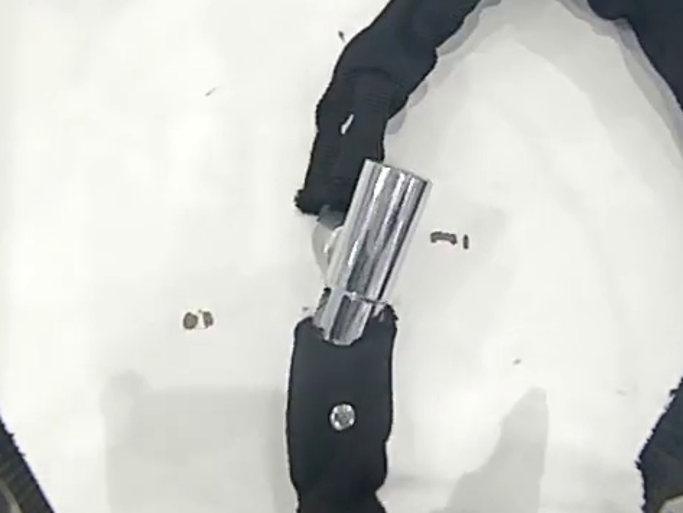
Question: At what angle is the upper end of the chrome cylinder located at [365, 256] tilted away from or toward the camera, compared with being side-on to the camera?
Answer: 7° toward the camera

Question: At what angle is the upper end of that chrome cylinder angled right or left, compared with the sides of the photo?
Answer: 23° right

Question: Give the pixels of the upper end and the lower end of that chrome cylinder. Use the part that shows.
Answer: [402, 169] and [329, 342]

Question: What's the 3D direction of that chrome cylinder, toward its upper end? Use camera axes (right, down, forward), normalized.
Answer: x=0.38, y=-0.92, z=-0.13

